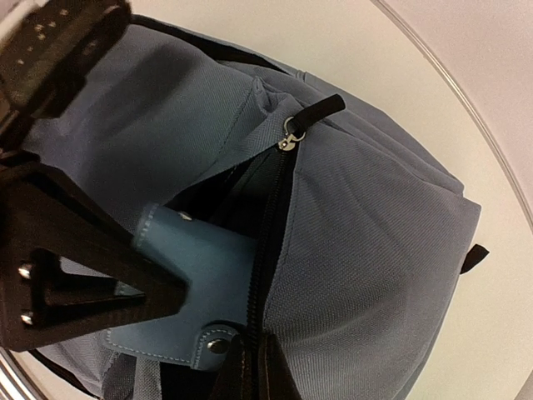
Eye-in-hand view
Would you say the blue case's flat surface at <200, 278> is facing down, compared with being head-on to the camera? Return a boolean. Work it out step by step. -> Normal (right, down, forward): (0.34, 0.09, -0.94)
Result: True
